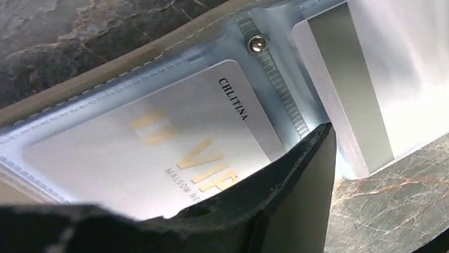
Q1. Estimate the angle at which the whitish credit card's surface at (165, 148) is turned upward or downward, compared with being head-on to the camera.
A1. 39° down

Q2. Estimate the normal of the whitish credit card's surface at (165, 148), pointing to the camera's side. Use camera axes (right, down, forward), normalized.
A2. [0.15, 0.59, -0.79]

